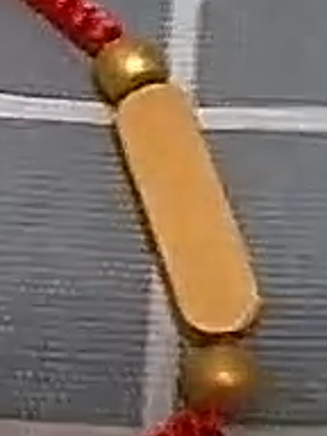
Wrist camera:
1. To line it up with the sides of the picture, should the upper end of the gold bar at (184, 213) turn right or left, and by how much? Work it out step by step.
Ends: upper (141, 85); lower (227, 340)
Result: turn it right by 19°
